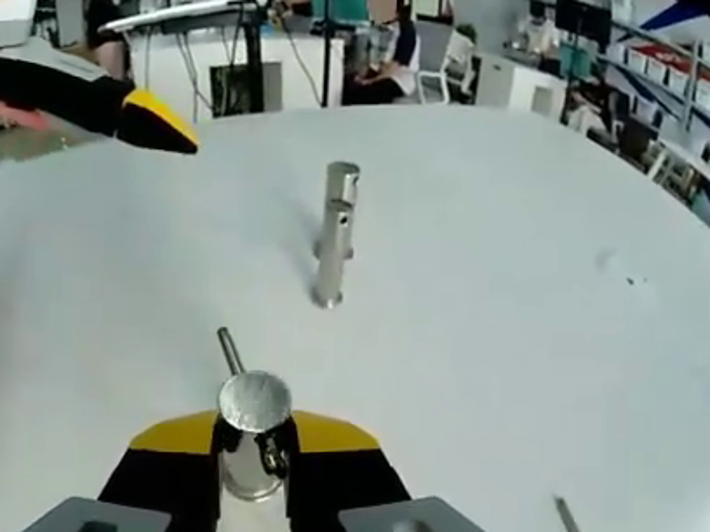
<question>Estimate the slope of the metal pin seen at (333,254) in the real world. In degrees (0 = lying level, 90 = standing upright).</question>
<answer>82°.</answer>
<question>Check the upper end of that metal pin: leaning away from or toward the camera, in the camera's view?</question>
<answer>Toward the camera.</answer>
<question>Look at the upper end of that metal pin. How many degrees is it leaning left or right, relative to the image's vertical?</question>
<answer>10° right.</answer>
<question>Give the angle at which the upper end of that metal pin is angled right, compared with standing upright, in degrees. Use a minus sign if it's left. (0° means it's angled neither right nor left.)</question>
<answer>2</answer>
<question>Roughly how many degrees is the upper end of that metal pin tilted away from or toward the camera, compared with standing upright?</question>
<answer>8° away from the camera.</answer>
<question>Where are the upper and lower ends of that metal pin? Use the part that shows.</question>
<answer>(341,200) and (323,308)</answer>
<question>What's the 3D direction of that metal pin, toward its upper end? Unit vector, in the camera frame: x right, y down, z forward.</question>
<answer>[0.18, -0.85, -0.50]</answer>
